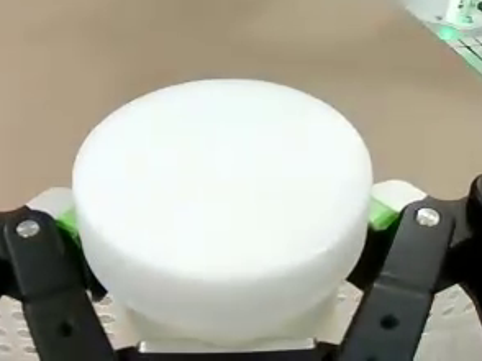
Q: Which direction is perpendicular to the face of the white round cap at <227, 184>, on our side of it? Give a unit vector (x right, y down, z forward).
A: x=-0.02, y=-0.67, z=-0.74
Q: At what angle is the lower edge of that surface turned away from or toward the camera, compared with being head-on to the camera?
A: toward the camera by 42°
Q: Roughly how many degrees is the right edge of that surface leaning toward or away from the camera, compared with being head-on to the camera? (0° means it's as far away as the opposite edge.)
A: toward the camera by 2°
